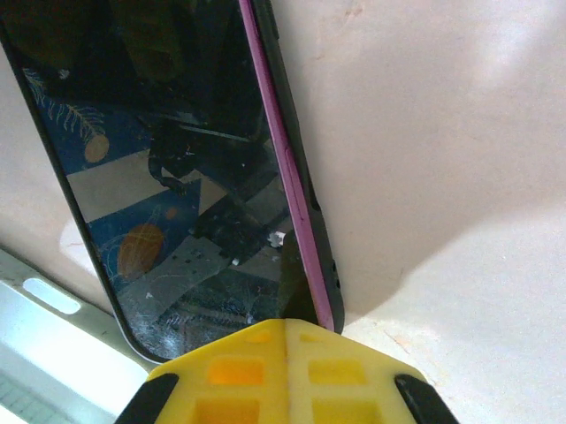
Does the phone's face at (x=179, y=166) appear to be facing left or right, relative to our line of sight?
Left.

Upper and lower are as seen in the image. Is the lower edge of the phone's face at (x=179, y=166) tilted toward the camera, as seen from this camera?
No.

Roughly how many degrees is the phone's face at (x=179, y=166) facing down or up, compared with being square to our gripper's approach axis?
Up by 5 deg.

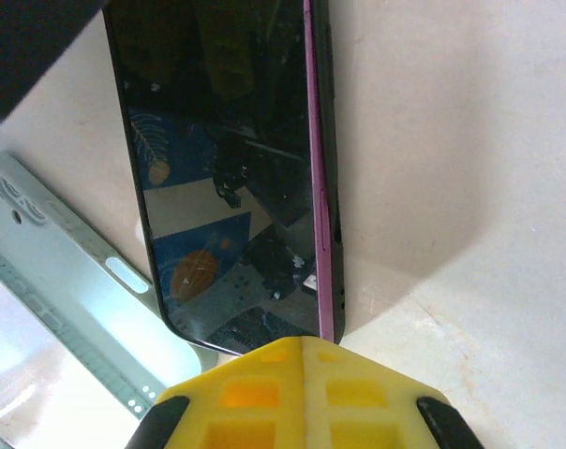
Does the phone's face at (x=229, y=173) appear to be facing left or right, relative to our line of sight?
Left.

